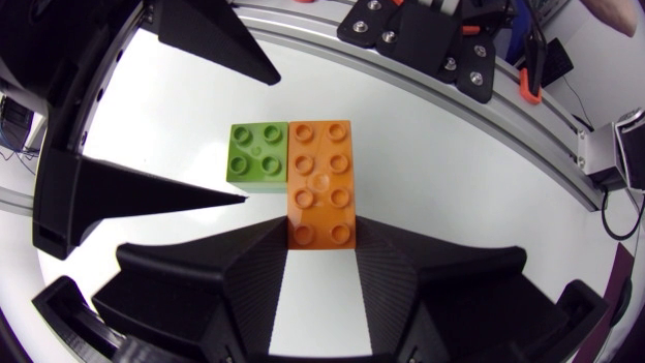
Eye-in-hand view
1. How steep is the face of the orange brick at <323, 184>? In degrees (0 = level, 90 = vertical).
4 deg
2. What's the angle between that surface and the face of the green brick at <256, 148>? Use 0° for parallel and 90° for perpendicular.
1 deg
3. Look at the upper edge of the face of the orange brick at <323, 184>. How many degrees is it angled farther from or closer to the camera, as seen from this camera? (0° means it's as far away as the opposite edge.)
10 deg farther
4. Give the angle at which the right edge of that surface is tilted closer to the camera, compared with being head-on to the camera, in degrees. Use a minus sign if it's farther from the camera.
2
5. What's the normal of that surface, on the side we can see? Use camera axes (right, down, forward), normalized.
x=-0.04, y=-0.19, z=-0.98
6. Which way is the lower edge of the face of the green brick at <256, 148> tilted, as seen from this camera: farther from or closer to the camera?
Closer
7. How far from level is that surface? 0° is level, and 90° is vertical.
4 deg
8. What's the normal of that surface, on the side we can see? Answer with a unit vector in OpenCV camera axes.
x=-0.03, y=-0.19, z=-0.98
